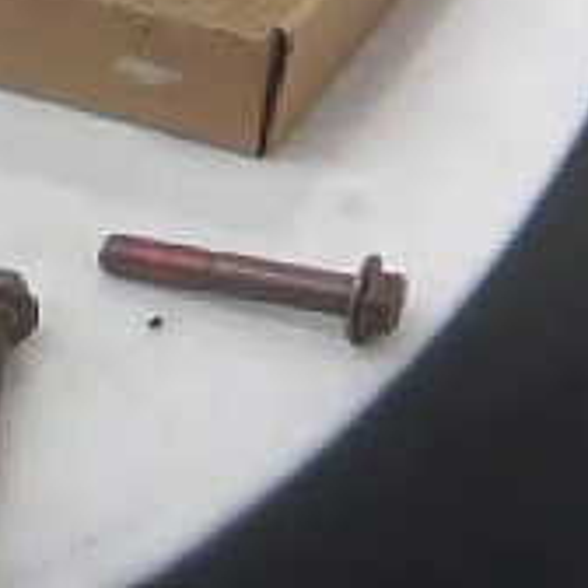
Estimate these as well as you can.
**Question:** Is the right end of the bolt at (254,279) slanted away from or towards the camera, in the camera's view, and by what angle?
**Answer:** 19° towards.

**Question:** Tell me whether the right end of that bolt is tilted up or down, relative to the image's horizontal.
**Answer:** Down.

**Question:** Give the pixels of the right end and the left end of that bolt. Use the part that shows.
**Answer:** (403,304) and (100,254)

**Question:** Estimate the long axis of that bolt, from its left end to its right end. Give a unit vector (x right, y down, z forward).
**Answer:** (0.93, 0.19, -0.30)

